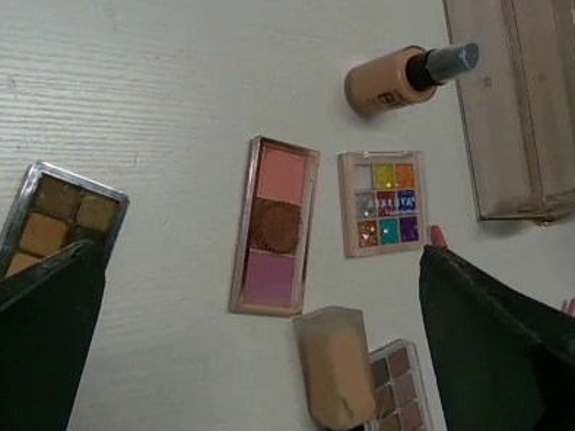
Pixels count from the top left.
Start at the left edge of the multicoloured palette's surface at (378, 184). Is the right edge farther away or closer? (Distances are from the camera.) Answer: farther away
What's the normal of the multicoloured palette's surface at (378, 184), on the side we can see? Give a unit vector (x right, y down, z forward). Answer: x=0.53, y=-0.04, z=-0.85
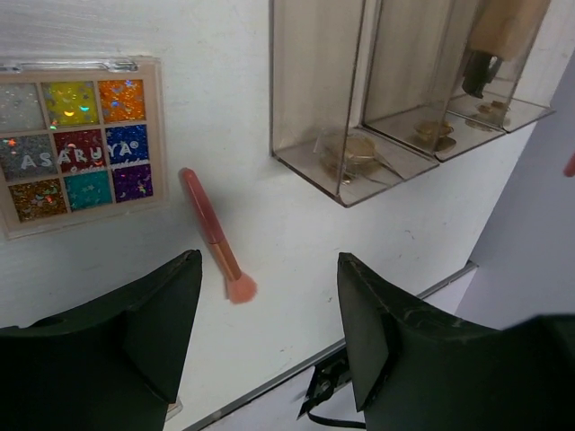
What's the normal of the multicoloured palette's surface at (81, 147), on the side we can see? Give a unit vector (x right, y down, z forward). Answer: x=0.58, y=0.48, z=-0.66
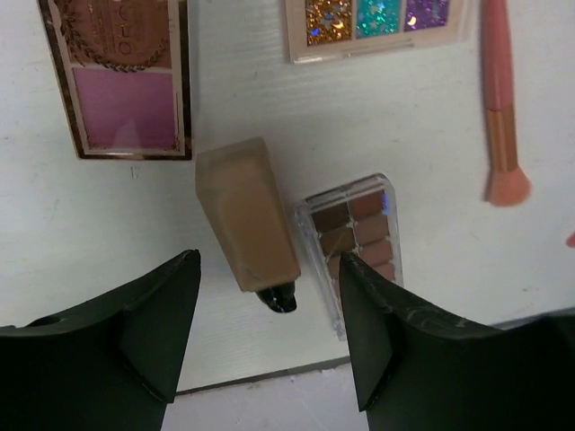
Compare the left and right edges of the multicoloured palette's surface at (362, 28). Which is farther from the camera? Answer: right
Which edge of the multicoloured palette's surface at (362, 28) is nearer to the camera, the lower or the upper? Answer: upper
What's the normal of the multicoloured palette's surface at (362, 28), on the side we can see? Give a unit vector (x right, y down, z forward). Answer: x=0.19, y=0.62, z=-0.76
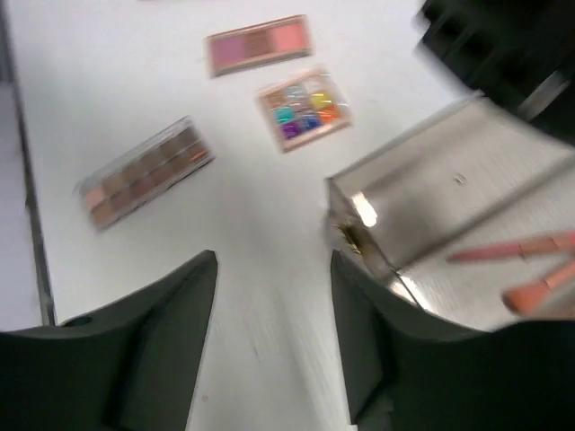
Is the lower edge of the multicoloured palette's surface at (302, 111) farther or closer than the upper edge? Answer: closer
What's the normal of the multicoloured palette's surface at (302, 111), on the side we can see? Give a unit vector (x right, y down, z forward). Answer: x=-0.11, y=-0.34, z=-0.93
